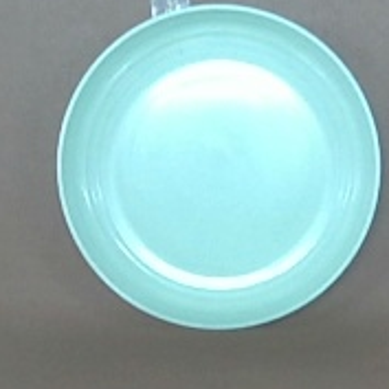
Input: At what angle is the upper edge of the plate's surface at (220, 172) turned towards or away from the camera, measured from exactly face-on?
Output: 0 deg
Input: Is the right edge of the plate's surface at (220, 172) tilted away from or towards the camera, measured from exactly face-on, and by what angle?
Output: towards by 2 deg
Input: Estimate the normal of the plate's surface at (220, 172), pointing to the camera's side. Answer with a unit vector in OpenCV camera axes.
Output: x=-0.06, y=0.03, z=-1.00
